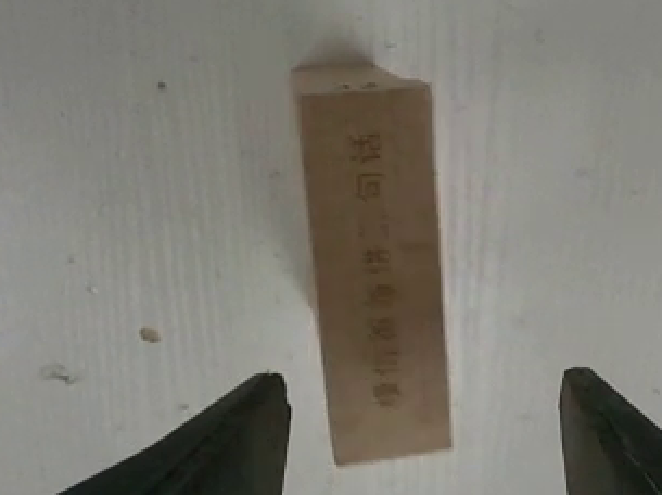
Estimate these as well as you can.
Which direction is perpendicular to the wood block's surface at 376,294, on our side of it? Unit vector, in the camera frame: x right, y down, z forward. x=0.10, y=0.23, z=-0.97
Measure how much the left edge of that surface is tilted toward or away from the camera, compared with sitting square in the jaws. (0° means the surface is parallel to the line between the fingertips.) 14 degrees toward the camera
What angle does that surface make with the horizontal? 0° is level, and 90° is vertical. 3 degrees
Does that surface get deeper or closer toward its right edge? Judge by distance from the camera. Deeper
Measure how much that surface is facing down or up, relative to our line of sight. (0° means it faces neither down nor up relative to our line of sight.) 16 degrees down
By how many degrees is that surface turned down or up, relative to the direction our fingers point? 34 degrees up
